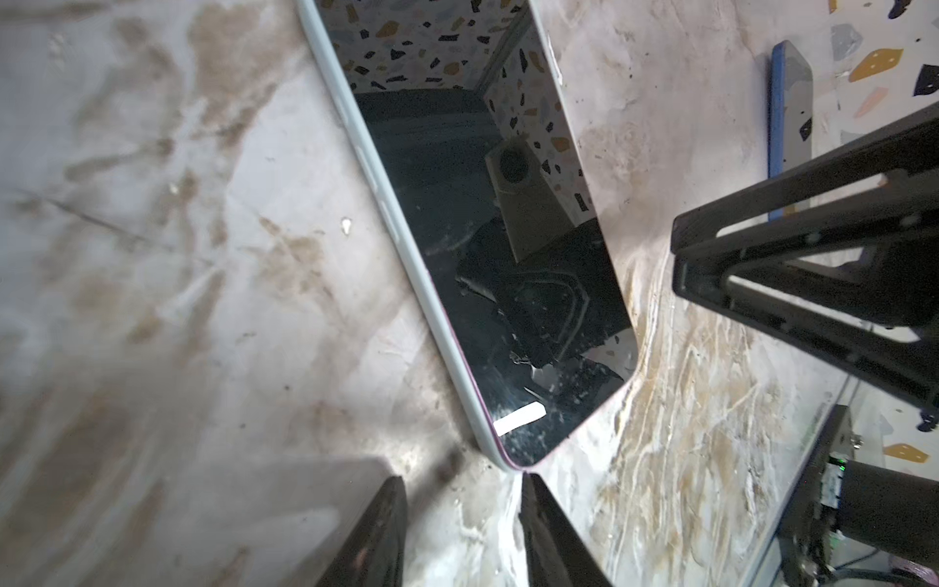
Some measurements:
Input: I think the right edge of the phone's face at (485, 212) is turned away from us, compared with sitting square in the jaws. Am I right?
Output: Yes
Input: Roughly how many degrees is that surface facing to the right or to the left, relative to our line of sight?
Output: To the right by 35°
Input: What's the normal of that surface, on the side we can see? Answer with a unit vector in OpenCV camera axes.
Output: x=0.51, y=-0.07, z=-0.85
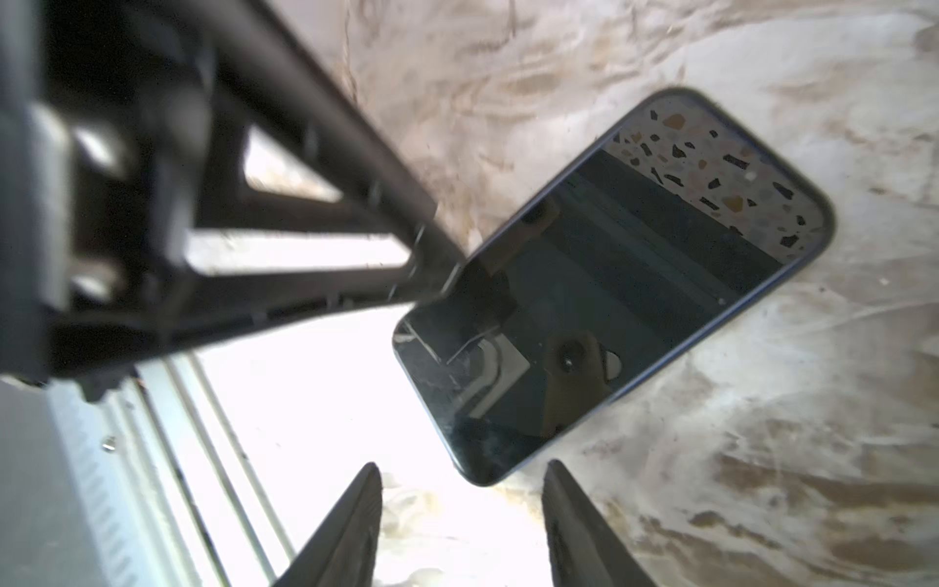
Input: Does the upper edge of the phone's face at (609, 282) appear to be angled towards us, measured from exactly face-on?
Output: No
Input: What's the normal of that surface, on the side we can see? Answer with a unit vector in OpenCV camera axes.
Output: x=-0.32, y=-0.14, z=-0.94
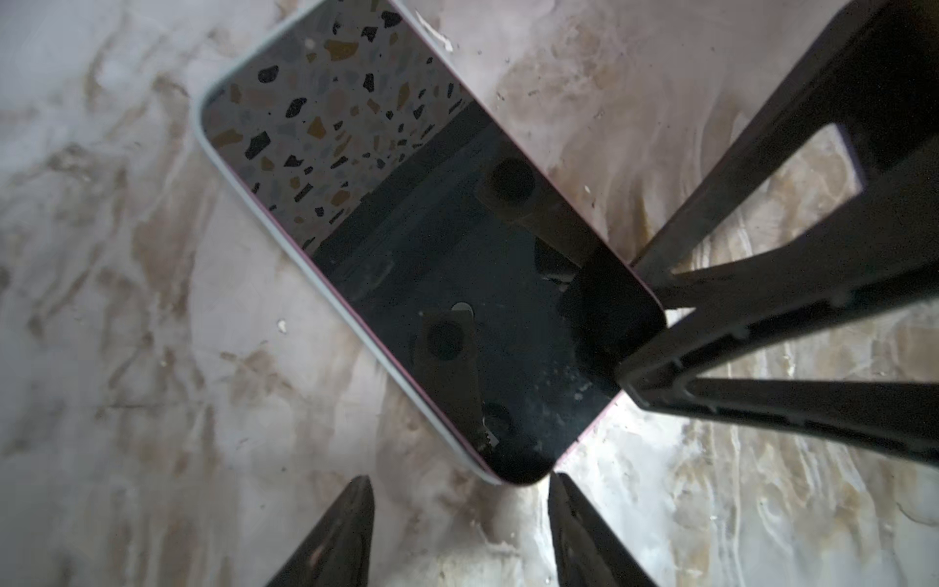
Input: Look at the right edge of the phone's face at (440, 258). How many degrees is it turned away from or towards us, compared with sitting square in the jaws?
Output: Away from us by 3°
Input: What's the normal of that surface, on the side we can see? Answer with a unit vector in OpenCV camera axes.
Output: x=0.08, y=-0.15, z=-0.98
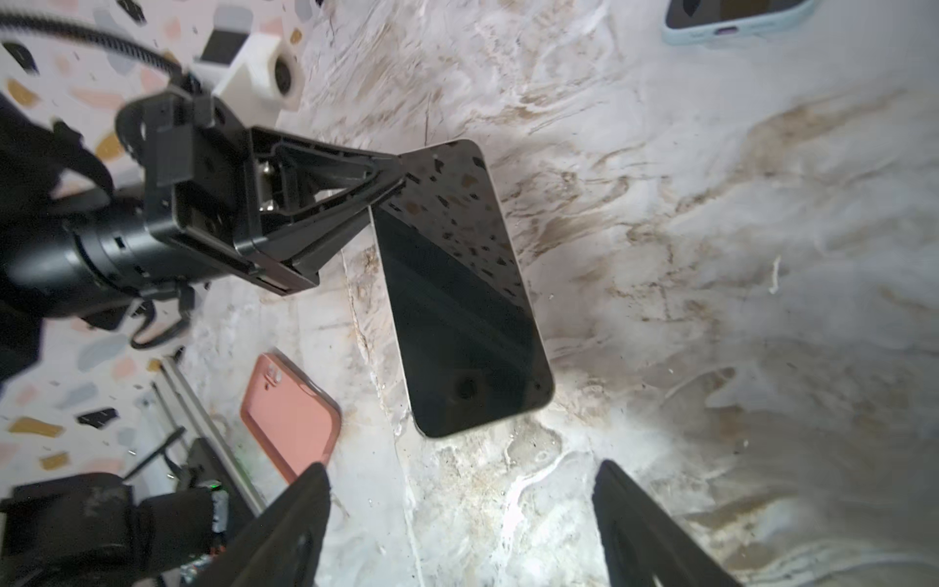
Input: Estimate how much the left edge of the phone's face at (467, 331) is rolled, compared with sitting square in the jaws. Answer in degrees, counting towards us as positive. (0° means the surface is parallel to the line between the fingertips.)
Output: 1
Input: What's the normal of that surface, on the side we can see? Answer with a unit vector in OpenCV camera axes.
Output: x=0.04, y=-0.30, z=-0.95
